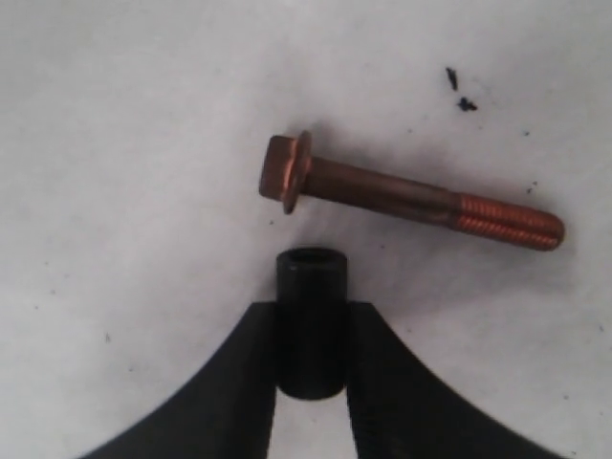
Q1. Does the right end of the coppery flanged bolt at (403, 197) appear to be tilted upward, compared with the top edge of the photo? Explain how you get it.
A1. Ends: right (564, 236); left (263, 163)
Result: no

